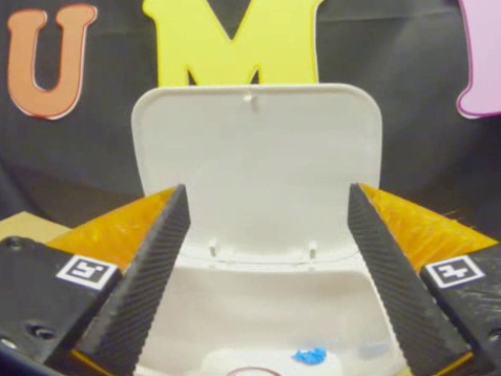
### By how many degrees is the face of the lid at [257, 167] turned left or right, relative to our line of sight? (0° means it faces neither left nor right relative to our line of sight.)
6° left.

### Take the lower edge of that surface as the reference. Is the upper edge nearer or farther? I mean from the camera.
Nearer.

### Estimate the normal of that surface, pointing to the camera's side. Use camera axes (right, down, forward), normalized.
[-0.12, 0.50, -0.86]

